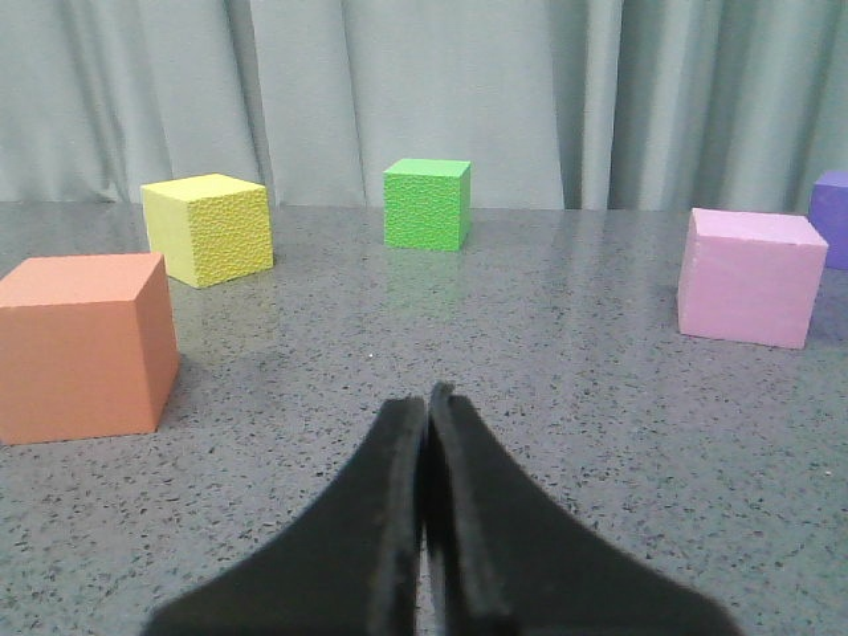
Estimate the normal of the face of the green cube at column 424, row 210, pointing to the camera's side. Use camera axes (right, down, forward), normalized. (-0.19, 0.41, -0.89)
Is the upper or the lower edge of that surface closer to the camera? The upper edge
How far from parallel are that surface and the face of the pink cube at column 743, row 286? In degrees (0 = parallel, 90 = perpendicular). 8°
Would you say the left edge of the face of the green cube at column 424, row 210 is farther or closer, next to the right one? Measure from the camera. Farther
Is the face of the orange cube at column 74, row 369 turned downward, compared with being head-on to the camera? Yes
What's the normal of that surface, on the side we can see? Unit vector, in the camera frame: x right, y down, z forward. (0.20, 0.41, -0.89)
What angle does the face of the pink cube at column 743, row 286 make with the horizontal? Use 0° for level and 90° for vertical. 90°
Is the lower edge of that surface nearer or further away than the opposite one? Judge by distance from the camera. Further away
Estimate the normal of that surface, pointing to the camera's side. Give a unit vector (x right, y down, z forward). (-0.33, 0.38, -0.86)
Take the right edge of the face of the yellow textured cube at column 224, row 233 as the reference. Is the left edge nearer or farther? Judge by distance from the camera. Nearer
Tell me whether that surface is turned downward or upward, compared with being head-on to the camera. Downward
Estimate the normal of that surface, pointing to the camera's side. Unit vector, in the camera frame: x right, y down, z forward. (0.73, 0.29, -0.62)
